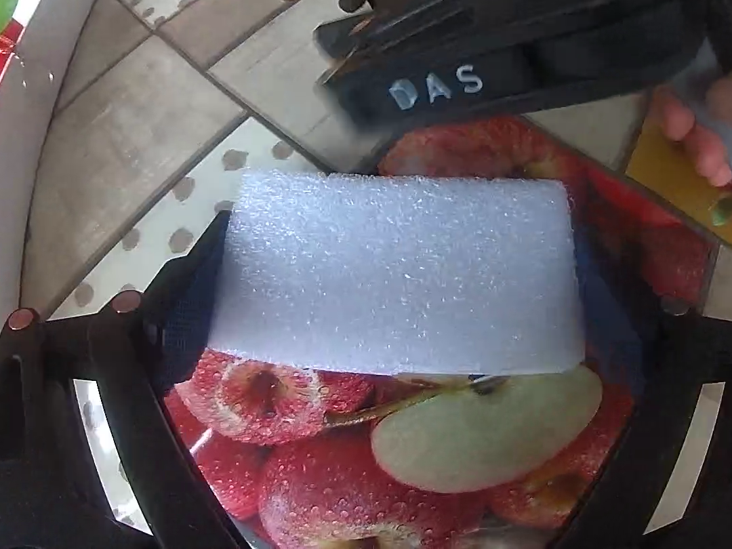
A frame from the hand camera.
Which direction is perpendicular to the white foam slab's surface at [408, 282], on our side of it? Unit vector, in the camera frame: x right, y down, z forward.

(-0.08, -0.21, -0.98)

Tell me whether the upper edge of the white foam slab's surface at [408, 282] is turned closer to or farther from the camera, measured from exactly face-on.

Farther

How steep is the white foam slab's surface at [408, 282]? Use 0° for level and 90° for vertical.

3°

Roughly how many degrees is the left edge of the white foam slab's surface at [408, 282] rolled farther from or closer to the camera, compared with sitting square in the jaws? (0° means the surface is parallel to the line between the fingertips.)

1° farther

